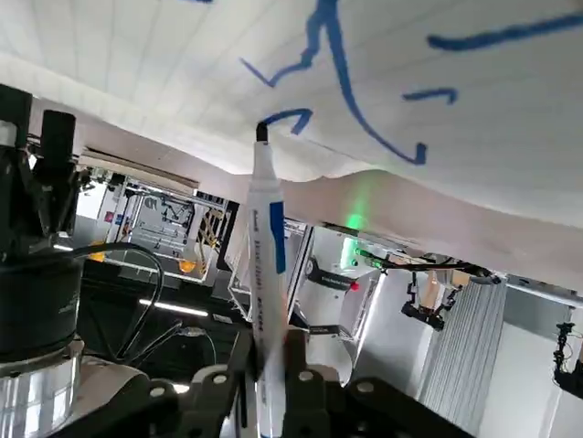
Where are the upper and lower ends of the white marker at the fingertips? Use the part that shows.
(261, 122) and (273, 437)
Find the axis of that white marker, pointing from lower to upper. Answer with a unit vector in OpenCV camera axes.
x=-0.02, y=-0.98, z=-0.17
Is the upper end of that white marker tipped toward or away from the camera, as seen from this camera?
Toward
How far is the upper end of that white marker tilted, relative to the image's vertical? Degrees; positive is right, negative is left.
-2
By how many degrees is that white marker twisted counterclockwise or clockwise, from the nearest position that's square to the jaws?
Counterclockwise by 1 degree
